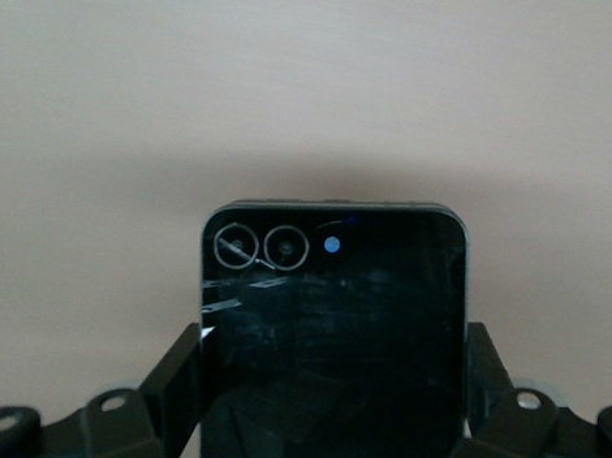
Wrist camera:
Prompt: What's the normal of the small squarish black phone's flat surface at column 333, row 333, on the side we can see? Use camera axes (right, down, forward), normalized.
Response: x=-0.09, y=0.13, z=-0.99

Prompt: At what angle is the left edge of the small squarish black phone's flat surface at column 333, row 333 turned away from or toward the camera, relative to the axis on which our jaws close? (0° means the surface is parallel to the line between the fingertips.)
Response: 2° toward.

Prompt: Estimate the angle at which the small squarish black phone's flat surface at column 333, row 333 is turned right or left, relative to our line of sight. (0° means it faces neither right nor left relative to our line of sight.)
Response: 2° left.

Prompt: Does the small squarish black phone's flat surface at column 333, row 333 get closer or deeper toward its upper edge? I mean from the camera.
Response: Closer.

